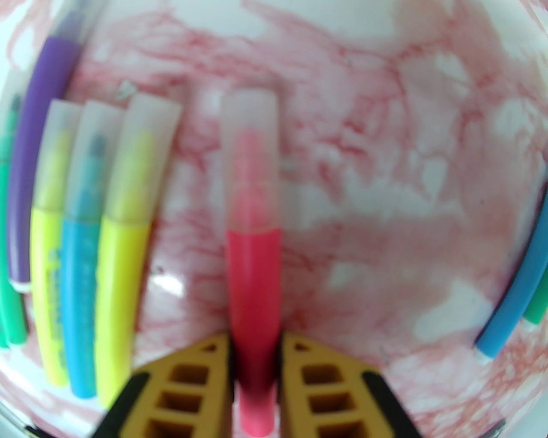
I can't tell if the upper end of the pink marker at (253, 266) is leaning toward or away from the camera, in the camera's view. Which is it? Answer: toward
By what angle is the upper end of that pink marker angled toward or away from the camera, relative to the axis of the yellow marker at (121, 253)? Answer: 4 deg toward
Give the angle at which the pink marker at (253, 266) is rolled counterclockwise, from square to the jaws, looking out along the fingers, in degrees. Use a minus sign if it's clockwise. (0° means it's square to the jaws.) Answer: 0
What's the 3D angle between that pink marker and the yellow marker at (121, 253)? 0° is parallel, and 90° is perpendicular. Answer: 17 deg
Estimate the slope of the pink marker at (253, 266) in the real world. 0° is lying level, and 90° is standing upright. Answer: 1 deg
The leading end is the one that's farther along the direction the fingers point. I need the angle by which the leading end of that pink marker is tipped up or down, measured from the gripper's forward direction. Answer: 73 deg up
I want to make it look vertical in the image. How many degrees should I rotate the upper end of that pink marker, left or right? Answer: turn it 1 deg right
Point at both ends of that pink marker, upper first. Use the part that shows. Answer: (250, 88) and (256, 437)
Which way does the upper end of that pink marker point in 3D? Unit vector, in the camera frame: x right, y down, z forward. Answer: [0.00, -0.98, -0.21]
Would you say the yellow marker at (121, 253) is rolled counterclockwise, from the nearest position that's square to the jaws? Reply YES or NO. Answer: NO
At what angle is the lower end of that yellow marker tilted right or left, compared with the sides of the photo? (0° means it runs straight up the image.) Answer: 8 deg left
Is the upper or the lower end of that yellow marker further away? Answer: lower
